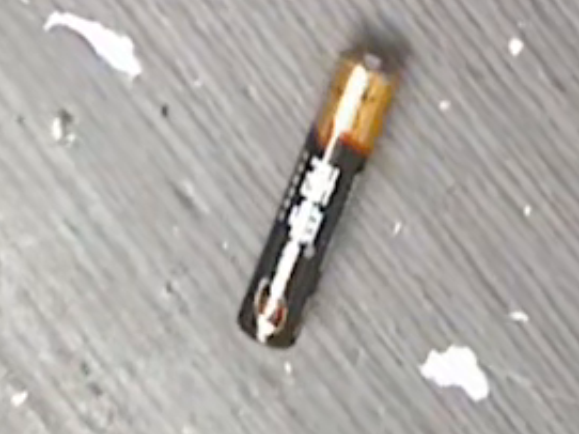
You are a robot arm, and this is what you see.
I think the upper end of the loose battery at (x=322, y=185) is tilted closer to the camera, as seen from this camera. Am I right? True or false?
True.
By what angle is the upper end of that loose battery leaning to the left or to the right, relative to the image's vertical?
Right by 23 degrees.
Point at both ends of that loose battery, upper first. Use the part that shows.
(x=385, y=36) and (x=255, y=343)
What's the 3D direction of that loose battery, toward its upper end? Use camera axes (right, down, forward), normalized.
x=0.39, y=-0.87, z=-0.30
